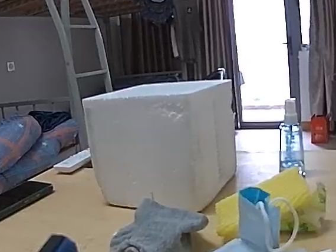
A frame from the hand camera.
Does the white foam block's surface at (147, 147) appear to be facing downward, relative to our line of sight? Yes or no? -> Yes.
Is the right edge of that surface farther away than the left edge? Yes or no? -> No.
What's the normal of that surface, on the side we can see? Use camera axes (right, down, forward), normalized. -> (-0.44, 0.22, -0.87)
